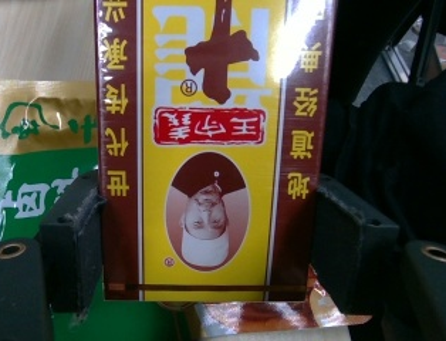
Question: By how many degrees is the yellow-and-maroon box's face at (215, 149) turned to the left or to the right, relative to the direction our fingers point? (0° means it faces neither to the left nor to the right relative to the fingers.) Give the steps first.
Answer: Normal (right, down, forward): x=0.14, y=0.19, z=-0.97
Fingers: x=-0.15, y=-0.30, z=0.94
Result: 1° left

